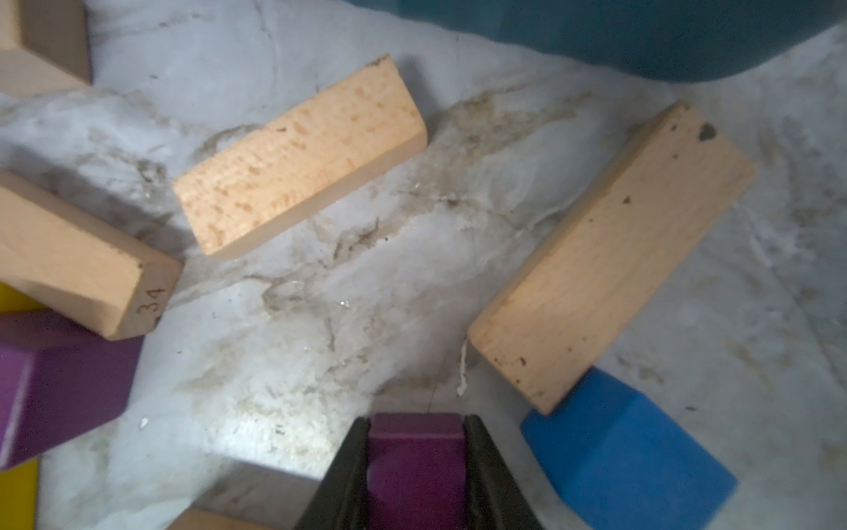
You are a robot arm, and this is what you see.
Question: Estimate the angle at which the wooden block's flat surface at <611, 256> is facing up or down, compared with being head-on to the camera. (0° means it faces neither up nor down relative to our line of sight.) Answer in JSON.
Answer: {"direction": "up", "degrees": 2}

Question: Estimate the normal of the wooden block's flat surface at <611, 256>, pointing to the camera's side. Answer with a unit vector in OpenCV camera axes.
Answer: x=-0.02, y=-0.01, z=-1.00

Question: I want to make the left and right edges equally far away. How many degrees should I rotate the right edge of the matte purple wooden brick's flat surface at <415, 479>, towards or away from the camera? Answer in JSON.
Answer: {"turn": "away", "degrees": 1}

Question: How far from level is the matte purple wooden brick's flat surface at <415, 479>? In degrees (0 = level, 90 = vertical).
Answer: 3°

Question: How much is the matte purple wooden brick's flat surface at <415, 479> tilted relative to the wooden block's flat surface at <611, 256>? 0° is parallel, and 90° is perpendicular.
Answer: 3°

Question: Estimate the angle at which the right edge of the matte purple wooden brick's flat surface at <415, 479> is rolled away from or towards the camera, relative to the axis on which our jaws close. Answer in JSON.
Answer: {"direction": "towards", "degrees": 1}

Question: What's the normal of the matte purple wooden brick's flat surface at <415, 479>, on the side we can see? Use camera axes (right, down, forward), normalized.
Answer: x=0.01, y=-0.06, z=-1.00

